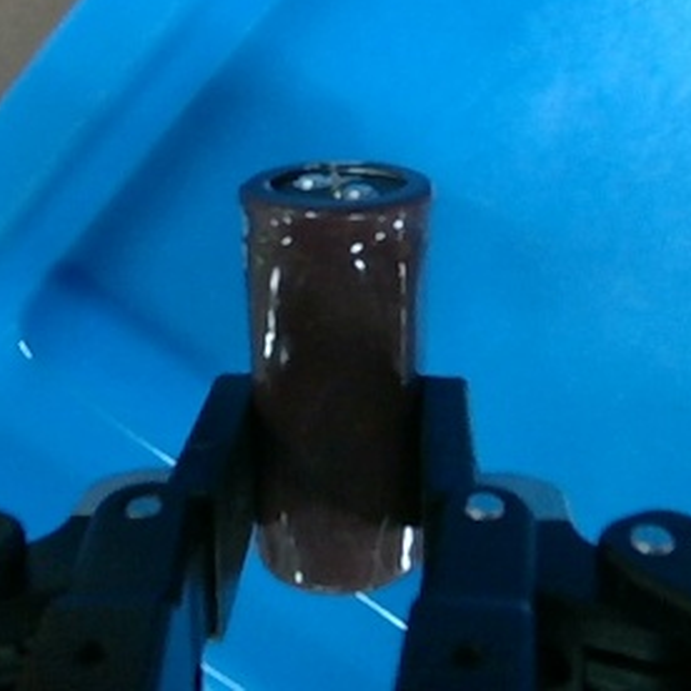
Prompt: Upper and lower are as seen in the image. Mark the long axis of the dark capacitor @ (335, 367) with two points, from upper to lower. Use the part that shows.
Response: (335, 163) and (335, 592)

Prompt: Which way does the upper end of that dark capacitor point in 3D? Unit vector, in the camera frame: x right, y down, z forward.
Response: x=0.00, y=-0.90, z=-0.43

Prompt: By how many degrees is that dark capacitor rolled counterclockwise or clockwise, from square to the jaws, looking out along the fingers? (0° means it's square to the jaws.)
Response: CW by 2 deg.

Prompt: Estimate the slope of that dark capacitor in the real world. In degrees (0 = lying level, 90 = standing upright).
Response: 3 deg.

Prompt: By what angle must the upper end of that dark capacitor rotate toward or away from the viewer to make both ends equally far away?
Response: Turn it away from the viewer by 28 deg.

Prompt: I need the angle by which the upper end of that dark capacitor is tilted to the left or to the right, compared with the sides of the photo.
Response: 0 deg.

